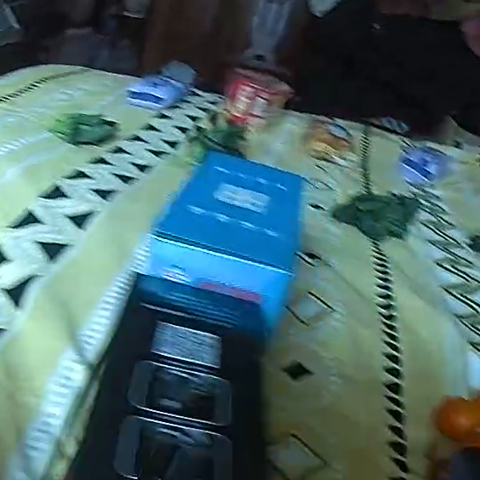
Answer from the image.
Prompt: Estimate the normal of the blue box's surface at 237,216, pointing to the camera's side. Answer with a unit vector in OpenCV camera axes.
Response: [0.24, -0.87, -0.44]

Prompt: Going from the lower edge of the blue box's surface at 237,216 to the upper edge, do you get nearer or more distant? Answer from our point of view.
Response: More distant

